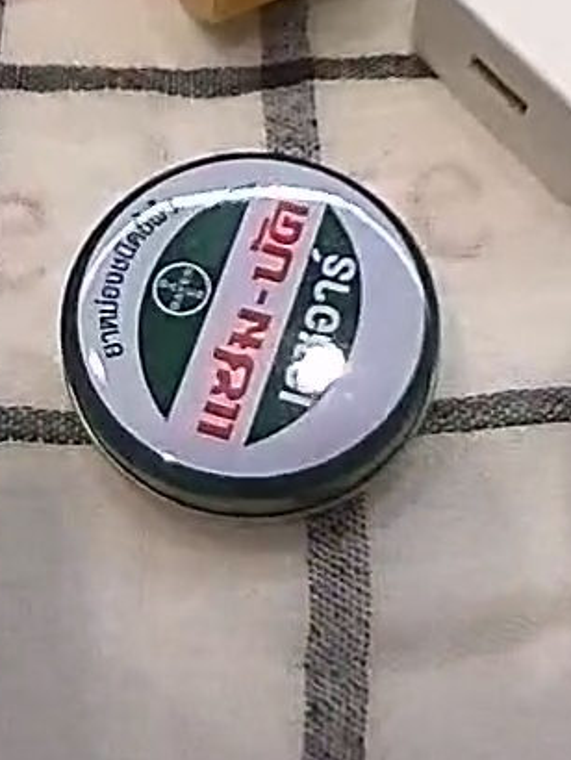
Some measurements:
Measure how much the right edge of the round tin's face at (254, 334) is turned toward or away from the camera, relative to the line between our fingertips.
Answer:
0 deg
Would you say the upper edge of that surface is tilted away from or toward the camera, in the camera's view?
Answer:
away
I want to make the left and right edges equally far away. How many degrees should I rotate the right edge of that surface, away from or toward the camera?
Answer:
0 deg
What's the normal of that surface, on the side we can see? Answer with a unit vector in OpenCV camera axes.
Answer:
[0.02, -0.28, -0.96]
